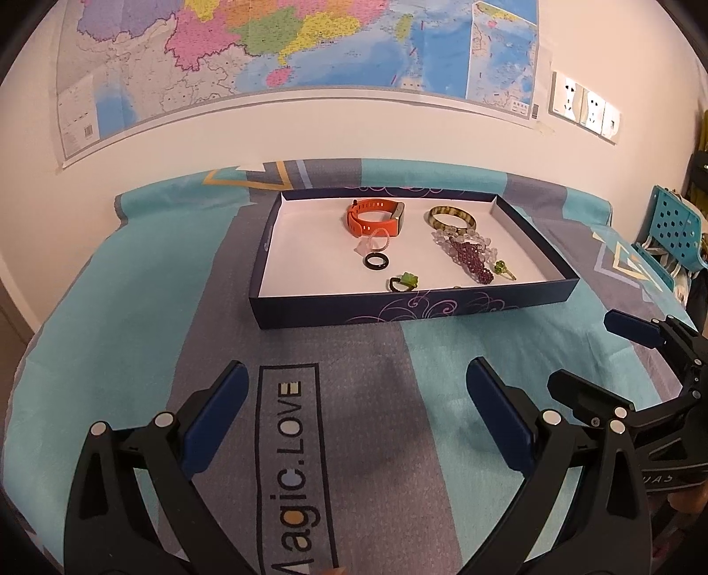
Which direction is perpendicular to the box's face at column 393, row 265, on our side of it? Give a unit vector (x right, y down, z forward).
[0.03, -0.72, -0.69]
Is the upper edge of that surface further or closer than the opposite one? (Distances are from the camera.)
Further
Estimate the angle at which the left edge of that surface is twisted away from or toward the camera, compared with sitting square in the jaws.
Toward by 1°
